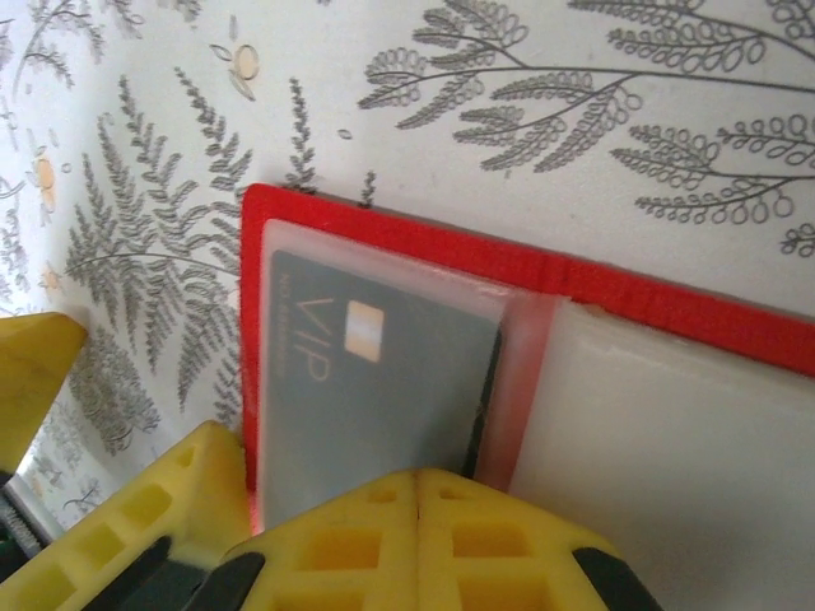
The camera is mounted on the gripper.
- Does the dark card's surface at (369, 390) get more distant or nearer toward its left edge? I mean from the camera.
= More distant
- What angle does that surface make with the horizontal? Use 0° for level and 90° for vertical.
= 1°
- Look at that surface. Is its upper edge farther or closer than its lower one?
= Closer
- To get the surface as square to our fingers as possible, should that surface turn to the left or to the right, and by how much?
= Turn it right by 35°
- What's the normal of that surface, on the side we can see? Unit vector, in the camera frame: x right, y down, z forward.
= (-0.57, 0.21, -0.79)
